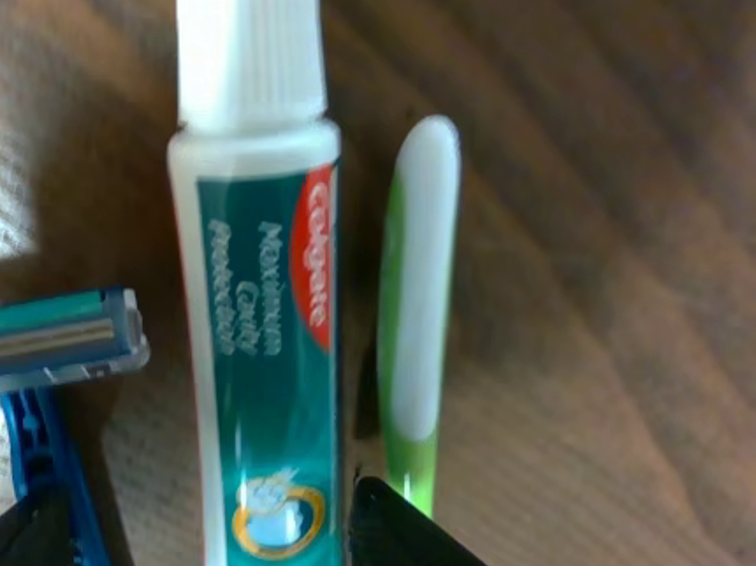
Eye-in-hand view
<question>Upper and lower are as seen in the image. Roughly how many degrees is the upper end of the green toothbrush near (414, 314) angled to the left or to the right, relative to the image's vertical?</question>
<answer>3° to the right</answer>
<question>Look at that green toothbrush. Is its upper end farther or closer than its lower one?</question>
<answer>Closer</answer>
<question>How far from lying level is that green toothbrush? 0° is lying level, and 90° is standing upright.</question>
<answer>2°</answer>
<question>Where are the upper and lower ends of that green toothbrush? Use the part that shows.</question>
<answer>(424, 117) and (403, 511)</answer>
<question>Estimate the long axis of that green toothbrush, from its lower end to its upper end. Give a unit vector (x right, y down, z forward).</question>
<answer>(0.02, -0.96, -0.29)</answer>
